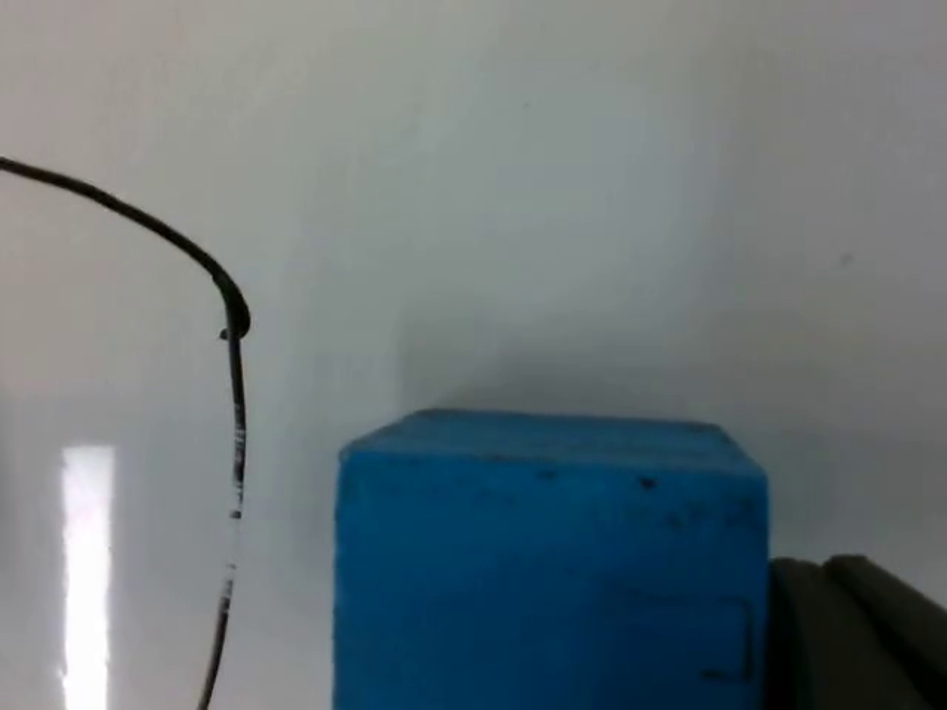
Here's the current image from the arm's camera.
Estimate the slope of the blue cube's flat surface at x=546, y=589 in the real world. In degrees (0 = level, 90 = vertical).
2 deg
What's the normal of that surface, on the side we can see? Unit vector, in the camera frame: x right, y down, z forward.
(-0.18, -0.03, -0.98)
